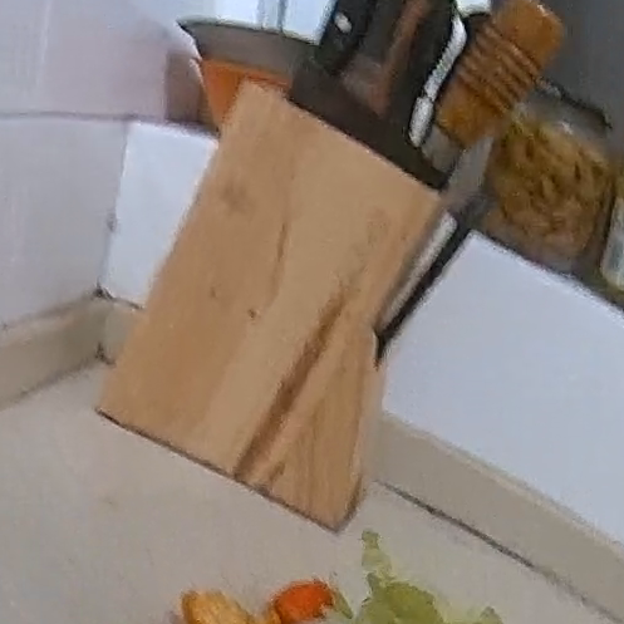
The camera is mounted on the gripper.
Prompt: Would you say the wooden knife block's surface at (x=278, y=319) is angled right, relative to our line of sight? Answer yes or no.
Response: no

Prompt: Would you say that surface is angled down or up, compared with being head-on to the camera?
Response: down

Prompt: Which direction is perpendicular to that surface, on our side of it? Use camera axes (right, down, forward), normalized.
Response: x=-0.25, y=0.15, z=-0.96

